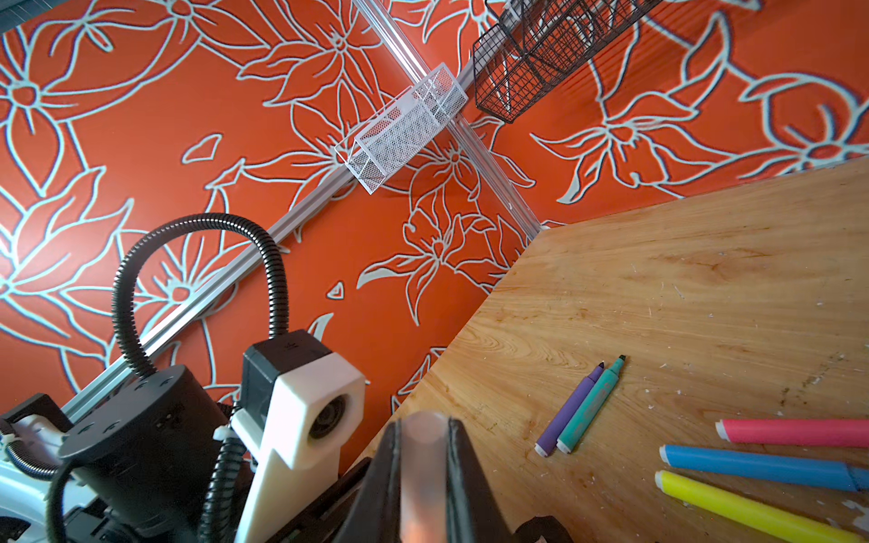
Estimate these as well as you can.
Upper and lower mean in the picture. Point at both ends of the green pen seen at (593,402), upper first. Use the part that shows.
(624,355) and (561,451)
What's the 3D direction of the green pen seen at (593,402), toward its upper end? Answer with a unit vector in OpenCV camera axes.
x=0.68, y=-0.68, z=0.25
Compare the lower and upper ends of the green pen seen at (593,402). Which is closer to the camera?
the lower end
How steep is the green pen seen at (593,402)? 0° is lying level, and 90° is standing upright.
0 degrees
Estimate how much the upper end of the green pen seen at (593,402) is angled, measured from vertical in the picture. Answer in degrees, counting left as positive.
-33
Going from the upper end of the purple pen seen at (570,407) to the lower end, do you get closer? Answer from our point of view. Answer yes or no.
yes
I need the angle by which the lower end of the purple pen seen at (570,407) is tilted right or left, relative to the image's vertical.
35 degrees left
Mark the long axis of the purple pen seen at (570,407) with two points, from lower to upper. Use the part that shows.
(538,453) and (602,362)
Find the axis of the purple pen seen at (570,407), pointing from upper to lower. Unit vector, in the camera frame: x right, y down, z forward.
x=-0.69, y=0.69, z=-0.22
